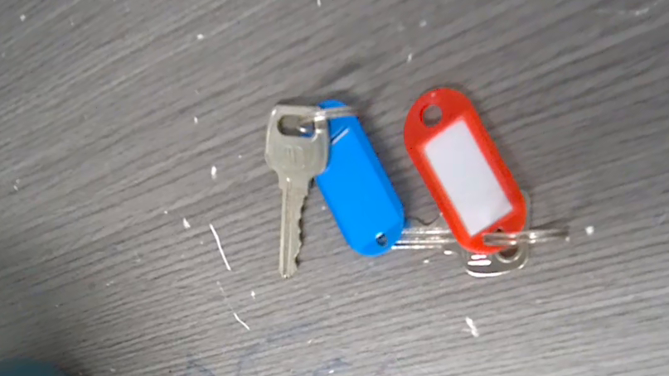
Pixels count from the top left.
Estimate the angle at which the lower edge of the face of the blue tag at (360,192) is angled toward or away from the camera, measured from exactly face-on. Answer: 1 degree away from the camera
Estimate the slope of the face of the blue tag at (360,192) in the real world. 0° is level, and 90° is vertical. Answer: 1 degree
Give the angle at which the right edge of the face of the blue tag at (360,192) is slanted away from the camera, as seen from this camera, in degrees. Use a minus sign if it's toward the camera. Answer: -20
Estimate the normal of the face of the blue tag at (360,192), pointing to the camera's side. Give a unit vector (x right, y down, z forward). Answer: (-0.38, 0.02, -0.93)
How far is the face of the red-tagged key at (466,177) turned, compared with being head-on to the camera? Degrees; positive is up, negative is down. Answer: 1
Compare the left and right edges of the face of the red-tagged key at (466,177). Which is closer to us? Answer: The right edge
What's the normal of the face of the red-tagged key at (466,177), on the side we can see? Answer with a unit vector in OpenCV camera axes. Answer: (-0.37, 0.00, -0.93)
